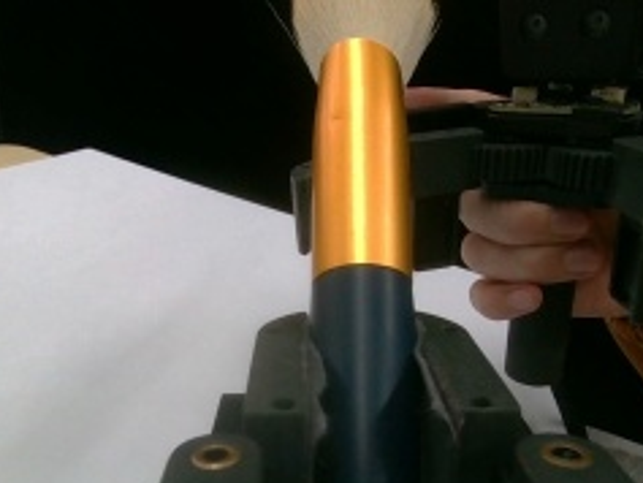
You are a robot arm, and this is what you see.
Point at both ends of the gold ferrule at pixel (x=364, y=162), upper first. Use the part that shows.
(x=361, y=38) and (x=366, y=275)
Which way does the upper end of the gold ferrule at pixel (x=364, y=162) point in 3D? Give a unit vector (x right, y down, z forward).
[0.00, -0.90, 0.44]
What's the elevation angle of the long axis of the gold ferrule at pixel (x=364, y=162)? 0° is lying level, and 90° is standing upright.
42 deg
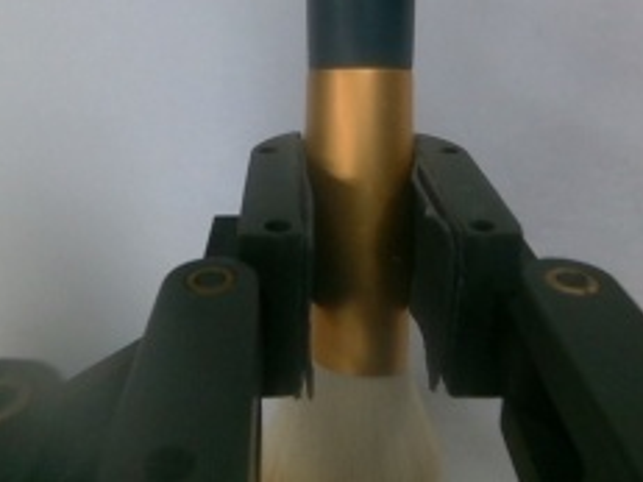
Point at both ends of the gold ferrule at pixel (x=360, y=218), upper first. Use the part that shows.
(x=360, y=70) and (x=359, y=374)
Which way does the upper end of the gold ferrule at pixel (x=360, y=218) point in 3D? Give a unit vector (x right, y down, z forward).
[-0.01, -0.93, -0.37]
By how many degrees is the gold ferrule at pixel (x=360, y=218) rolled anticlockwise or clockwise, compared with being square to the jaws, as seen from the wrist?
2 deg anticlockwise
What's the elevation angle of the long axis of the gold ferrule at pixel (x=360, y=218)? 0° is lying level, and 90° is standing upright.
28 deg
